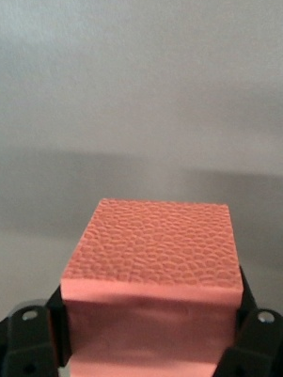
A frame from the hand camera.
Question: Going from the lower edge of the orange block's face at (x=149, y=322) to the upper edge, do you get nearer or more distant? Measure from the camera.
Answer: Nearer.

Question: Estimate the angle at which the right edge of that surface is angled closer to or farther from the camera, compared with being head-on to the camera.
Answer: 9 degrees closer.

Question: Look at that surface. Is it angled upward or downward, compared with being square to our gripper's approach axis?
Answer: Down.

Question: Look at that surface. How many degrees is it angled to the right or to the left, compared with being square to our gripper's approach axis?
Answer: 3 degrees left.

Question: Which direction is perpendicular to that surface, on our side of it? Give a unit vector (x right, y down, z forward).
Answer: (-0.15, 0.37, -0.92)

